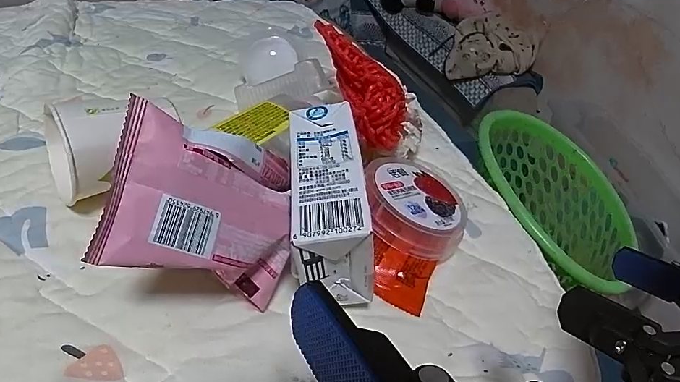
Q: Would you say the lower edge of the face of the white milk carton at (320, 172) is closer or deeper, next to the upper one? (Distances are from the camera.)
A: closer
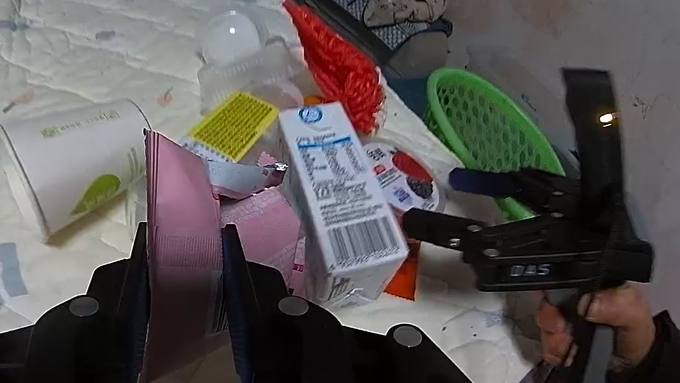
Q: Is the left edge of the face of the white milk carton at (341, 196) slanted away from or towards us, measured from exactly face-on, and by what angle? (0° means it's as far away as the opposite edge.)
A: towards us by 4 degrees
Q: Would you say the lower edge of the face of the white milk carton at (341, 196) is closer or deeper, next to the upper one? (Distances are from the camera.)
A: closer
